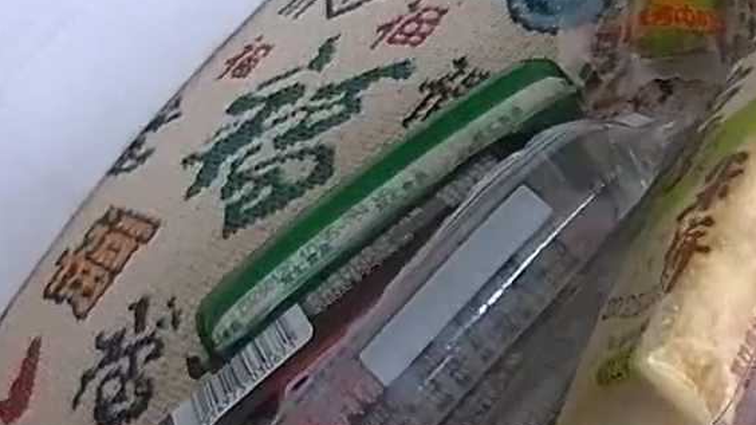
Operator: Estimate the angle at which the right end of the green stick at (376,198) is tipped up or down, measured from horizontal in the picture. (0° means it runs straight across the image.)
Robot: Up by 37°.
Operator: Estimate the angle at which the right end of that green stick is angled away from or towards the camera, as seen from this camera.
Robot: Away by 5°.
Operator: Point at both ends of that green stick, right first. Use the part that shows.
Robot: (566,65) and (197,342)
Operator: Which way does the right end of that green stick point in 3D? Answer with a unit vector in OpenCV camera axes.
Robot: (0.80, -0.59, 0.07)
